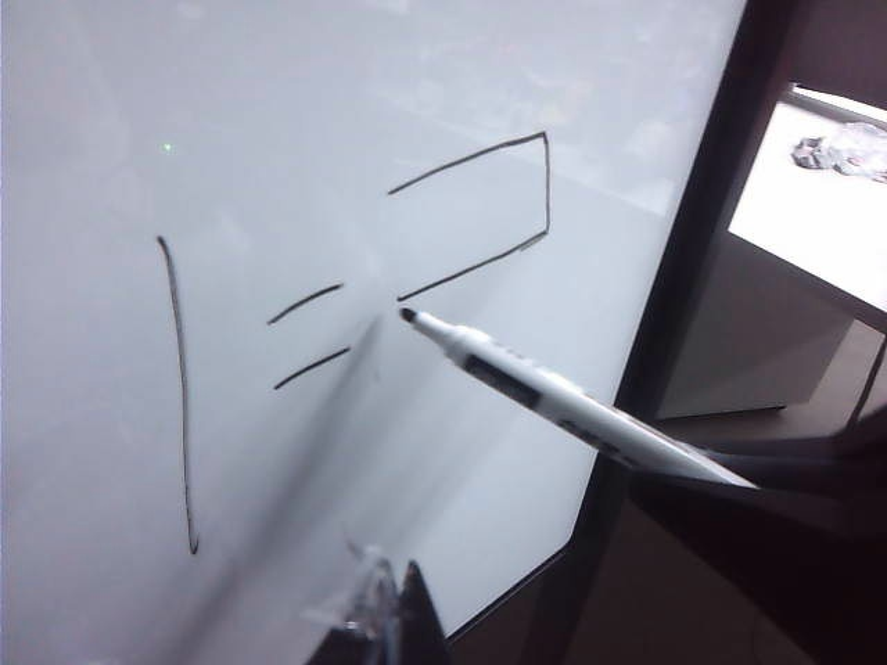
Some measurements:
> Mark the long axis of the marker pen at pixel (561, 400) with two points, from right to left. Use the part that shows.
(746, 501) and (399, 312)
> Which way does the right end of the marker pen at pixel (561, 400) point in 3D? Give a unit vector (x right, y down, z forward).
(0.86, 0.47, -0.19)
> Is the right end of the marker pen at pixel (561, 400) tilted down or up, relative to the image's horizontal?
down
